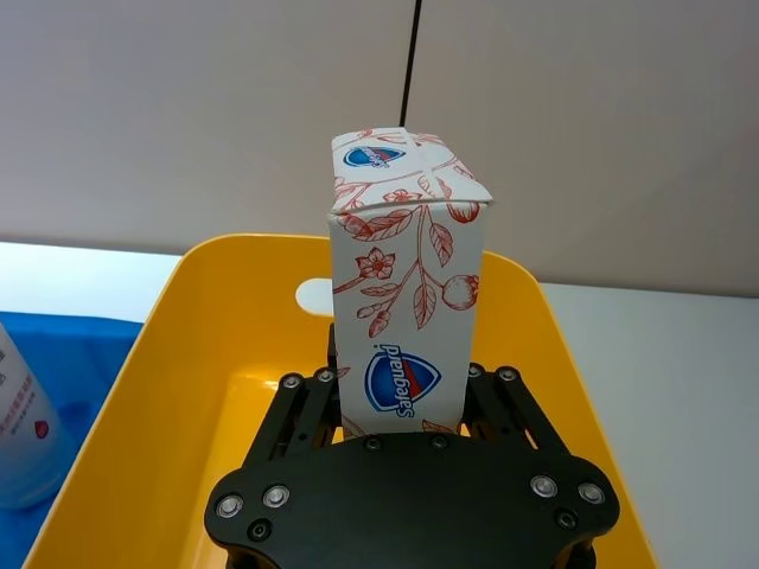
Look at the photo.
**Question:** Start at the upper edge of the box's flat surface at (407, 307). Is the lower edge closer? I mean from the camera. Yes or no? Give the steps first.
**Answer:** Normal (right, down, forward): [0.06, 0.54, -0.84]
Result: no

